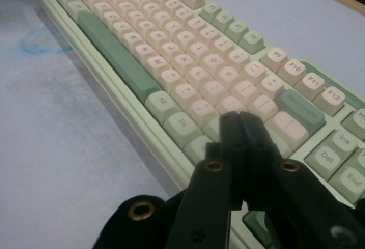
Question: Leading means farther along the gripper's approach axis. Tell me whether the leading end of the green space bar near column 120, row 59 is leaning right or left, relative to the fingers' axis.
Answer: left

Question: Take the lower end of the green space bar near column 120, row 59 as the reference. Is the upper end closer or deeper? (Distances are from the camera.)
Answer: deeper

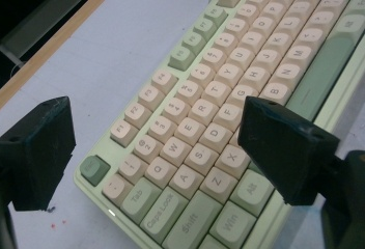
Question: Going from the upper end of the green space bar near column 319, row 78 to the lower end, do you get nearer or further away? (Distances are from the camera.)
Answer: nearer

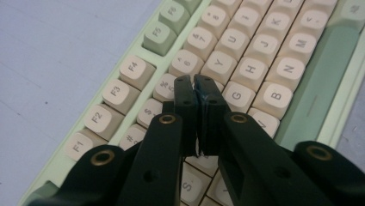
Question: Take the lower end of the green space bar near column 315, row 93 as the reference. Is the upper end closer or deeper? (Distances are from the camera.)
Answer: deeper

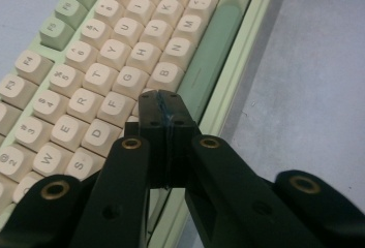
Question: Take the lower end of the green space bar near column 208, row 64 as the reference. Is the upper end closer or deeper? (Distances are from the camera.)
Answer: deeper

